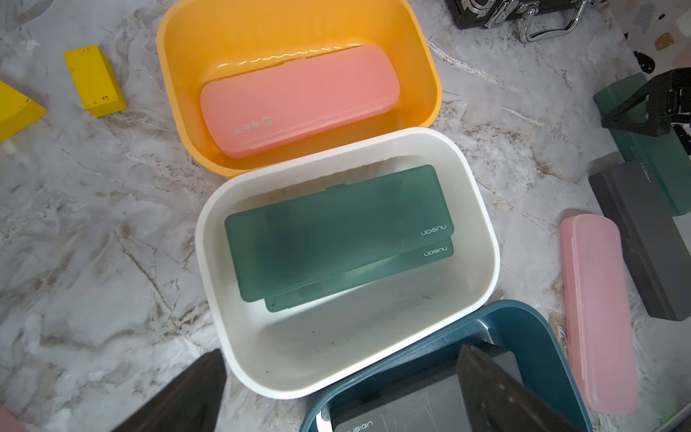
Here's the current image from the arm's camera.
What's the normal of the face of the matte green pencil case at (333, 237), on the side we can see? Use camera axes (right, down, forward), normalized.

x=0.19, y=-0.19, z=-0.96

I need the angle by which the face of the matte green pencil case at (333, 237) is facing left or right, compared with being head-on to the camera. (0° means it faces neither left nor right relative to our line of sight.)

8° right.

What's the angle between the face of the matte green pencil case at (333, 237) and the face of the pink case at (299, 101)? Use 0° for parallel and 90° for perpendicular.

1°.

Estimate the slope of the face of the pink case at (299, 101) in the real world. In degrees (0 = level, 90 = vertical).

1°.

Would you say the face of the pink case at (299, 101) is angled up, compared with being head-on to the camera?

Yes.

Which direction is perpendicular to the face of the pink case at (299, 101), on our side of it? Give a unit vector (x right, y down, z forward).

x=0.20, y=-0.19, z=-0.96

